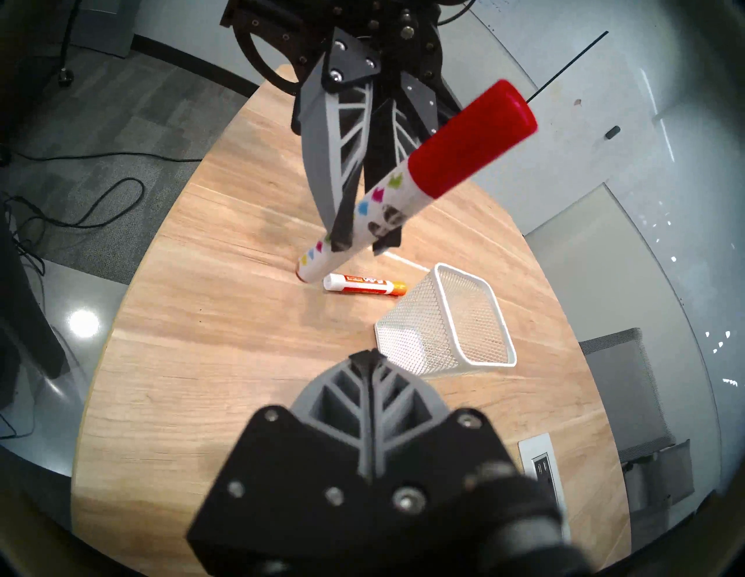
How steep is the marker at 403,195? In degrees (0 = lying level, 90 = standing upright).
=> 78°.
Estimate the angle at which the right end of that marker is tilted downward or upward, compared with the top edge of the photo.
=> Up by 40°.
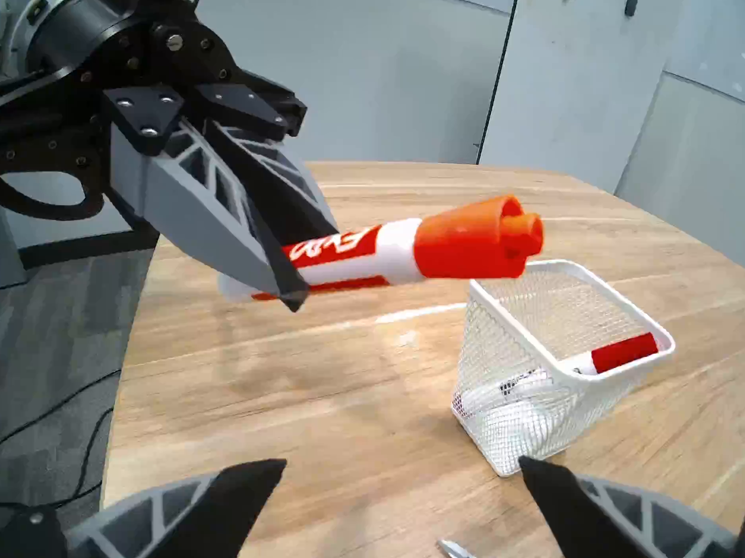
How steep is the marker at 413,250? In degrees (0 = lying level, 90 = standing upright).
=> 29°.
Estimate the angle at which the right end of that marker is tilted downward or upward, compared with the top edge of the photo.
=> Up by 9°.
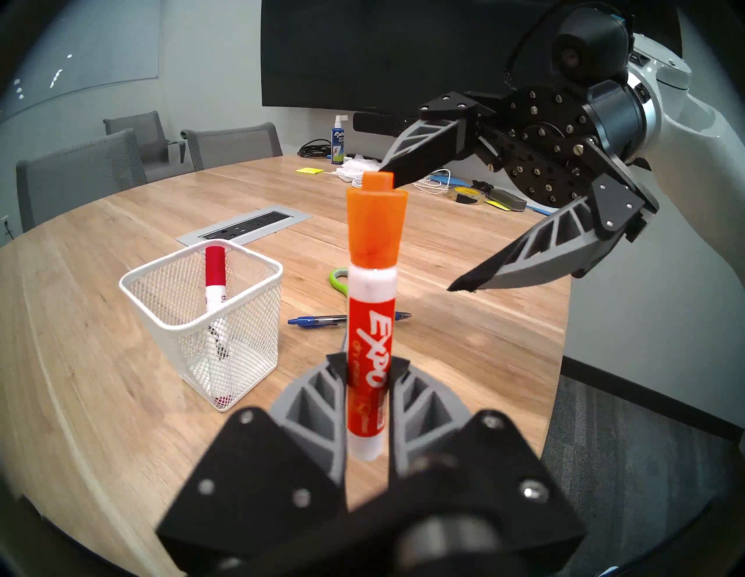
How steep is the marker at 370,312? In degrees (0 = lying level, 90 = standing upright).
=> 81°.
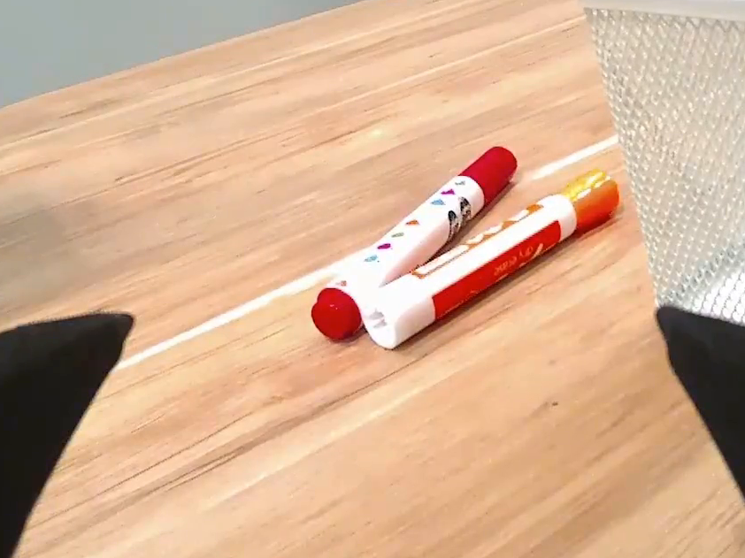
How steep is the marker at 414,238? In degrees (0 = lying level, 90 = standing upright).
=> 2°.
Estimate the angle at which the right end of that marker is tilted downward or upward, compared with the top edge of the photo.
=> Up by 40°.
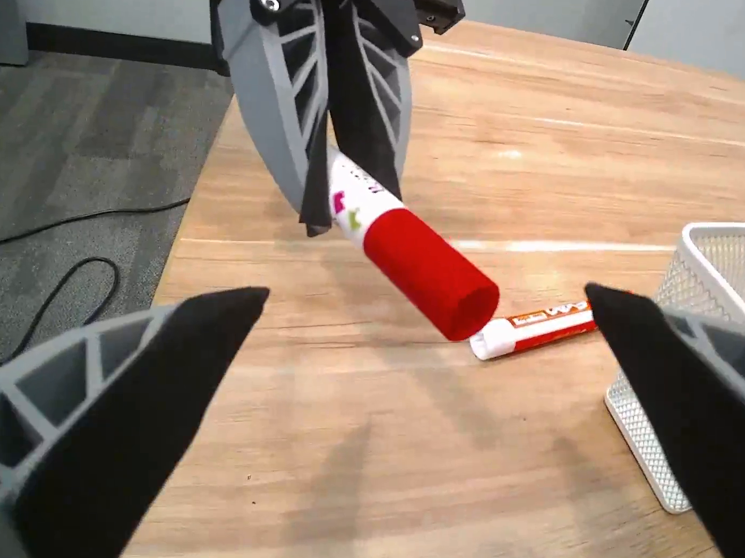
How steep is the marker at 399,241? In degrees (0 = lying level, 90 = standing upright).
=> 8°.
